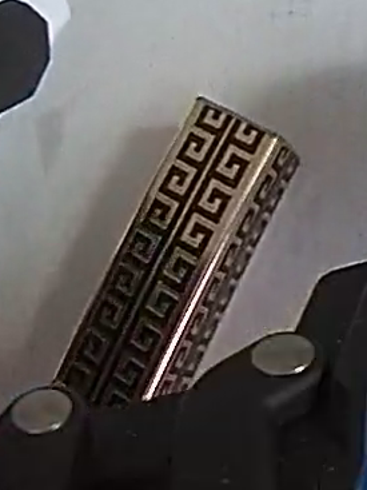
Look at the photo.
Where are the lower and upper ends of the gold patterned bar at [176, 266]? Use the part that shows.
[107, 413] and [252, 120]
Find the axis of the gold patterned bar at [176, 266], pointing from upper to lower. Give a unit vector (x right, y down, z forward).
(-0.47, 0.88, 0.00)
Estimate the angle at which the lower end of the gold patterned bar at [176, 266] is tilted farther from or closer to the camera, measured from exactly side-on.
1 degree farther from the camera.
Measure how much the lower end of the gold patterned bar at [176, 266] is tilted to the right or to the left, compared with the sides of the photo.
26 degrees to the left.
